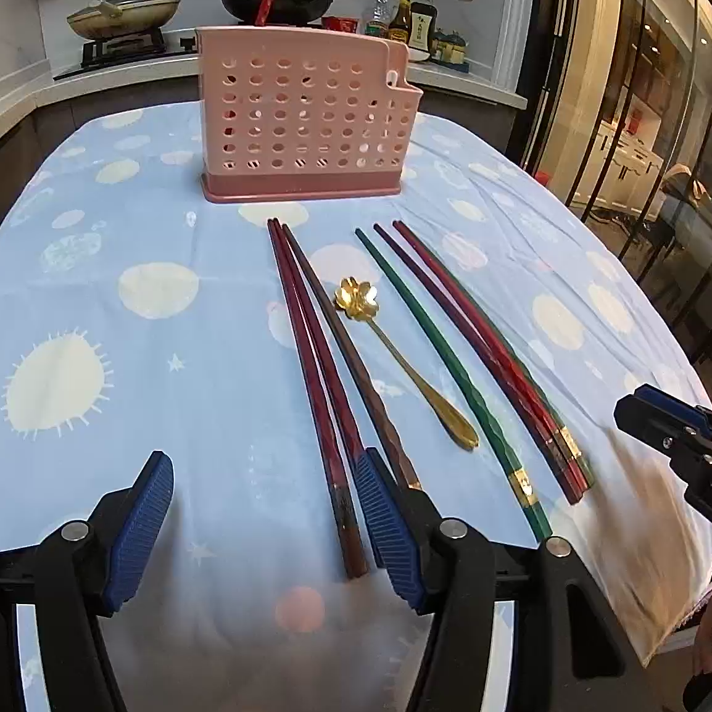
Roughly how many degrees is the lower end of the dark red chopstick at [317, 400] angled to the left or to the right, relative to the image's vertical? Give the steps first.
Ends: lower [357, 577]; upper [270, 223]
Result: To the right by 14°.

